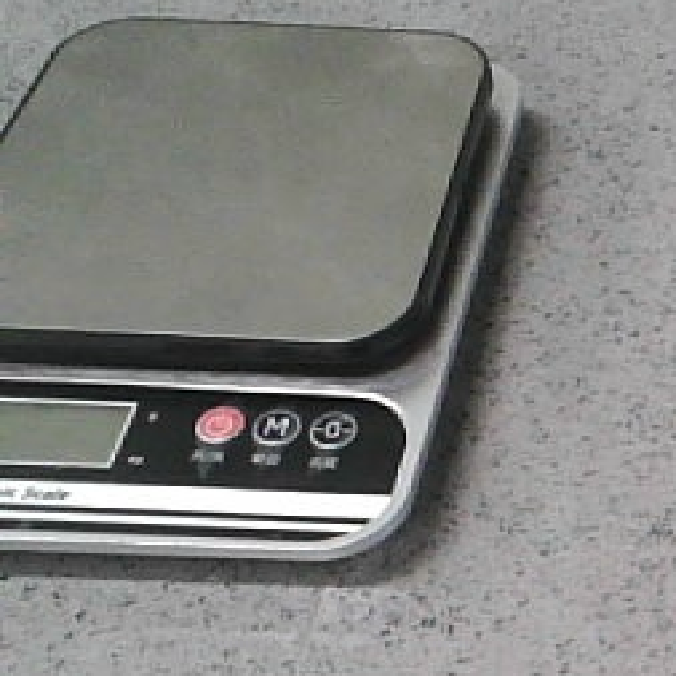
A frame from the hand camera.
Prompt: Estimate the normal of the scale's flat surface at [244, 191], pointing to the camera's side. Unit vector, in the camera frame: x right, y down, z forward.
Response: (-0.23, -0.69, -0.69)

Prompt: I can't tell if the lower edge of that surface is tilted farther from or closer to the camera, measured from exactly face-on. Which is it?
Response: Closer

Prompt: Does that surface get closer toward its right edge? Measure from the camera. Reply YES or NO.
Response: YES

